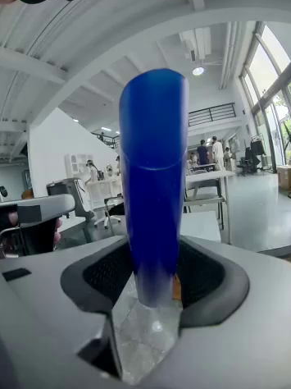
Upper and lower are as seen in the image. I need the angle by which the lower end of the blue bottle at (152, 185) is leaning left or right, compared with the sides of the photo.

left by 1°

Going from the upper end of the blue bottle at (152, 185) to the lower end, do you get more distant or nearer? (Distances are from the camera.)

more distant

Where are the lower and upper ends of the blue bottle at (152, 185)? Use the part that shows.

(152, 305) and (154, 68)

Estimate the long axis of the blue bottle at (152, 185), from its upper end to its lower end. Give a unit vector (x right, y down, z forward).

(0.01, 0.92, 0.40)

